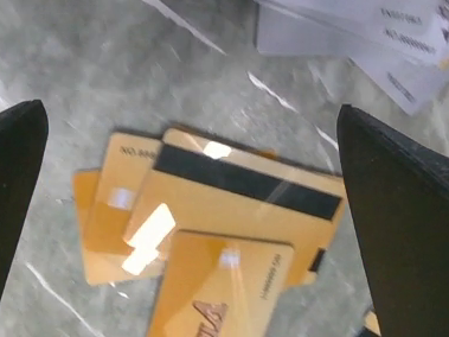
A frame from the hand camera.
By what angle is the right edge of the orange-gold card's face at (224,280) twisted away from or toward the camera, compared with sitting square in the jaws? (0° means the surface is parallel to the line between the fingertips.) away from the camera by 9 degrees
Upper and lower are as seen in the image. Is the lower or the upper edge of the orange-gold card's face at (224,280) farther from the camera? the lower edge
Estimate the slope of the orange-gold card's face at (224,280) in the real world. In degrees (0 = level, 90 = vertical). 3 degrees
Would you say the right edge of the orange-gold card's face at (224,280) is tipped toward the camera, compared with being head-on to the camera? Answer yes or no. no
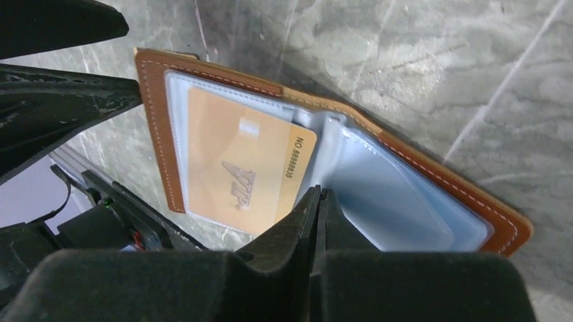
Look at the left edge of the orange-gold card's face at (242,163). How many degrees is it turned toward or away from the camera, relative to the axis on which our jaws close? away from the camera by 12 degrees
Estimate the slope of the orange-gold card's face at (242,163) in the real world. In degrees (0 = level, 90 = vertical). 24 degrees
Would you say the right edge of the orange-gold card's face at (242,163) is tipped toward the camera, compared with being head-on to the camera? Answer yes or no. yes
